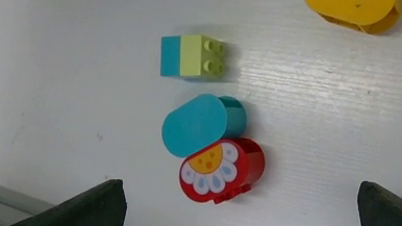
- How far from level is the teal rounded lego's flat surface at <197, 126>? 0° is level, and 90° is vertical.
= 0 deg
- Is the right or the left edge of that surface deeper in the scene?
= left
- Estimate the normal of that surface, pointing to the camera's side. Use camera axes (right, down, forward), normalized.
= [-0.54, -0.02, -0.84]
